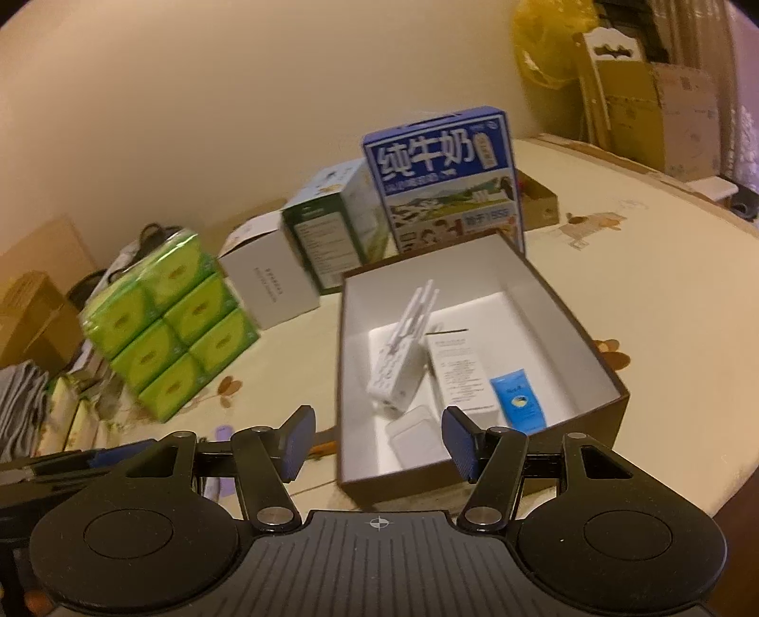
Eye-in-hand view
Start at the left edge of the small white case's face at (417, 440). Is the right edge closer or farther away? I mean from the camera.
Closer.

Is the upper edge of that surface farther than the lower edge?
Yep.

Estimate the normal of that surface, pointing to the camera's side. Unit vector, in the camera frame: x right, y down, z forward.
x=-0.30, y=-0.77, z=-0.56

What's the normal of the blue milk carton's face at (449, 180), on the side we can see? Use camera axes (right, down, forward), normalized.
x=0.02, y=0.57, z=-0.82

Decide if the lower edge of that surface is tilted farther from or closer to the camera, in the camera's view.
Farther.

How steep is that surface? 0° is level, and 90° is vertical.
89 degrees.

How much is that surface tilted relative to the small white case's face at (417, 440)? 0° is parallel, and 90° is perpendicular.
89 degrees.

